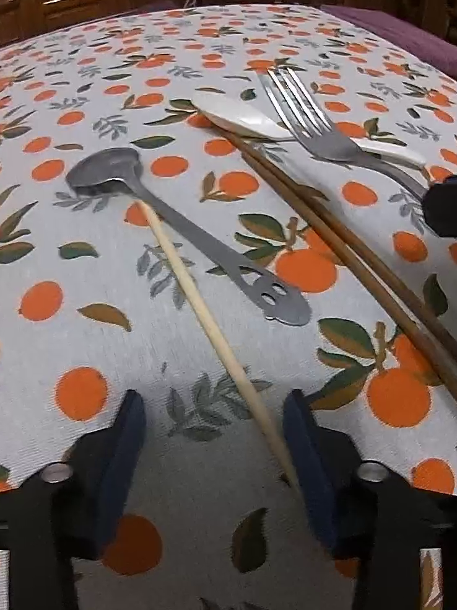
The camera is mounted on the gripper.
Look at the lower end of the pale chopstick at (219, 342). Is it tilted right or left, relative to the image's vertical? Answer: Right.
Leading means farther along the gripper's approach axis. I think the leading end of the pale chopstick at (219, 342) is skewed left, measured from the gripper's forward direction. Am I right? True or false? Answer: True.
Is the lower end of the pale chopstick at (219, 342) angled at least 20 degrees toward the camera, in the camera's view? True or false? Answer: True.
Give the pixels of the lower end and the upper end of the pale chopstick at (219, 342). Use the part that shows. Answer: (299, 483) and (141, 200)
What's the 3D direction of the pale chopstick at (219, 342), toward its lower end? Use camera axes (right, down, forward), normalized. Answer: x=0.46, y=0.75, z=-0.47
